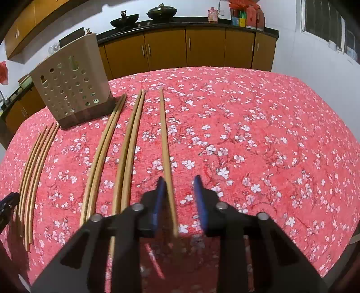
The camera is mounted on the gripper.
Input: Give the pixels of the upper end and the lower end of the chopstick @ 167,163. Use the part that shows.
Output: 160,88 and 176,237
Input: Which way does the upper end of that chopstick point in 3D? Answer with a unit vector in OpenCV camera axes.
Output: (-0.14, -0.76, 0.63)
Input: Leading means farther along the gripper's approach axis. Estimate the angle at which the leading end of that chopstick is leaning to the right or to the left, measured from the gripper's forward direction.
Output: Left by 10°.
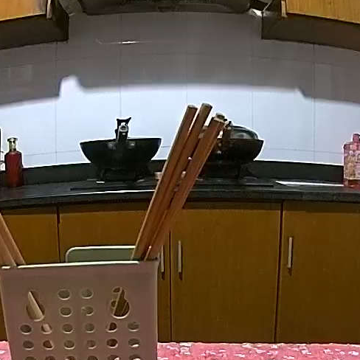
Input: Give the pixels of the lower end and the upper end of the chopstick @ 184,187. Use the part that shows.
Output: 149,260 and 221,115
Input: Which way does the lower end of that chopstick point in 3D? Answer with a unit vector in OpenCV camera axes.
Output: (-0.41, 0.86, 0.29)
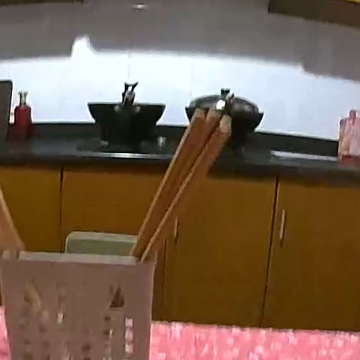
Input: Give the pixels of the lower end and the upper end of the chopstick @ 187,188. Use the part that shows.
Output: 143,259 and 232,118
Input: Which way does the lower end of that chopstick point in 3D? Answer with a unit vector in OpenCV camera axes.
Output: (-0.49, 0.80, 0.35)
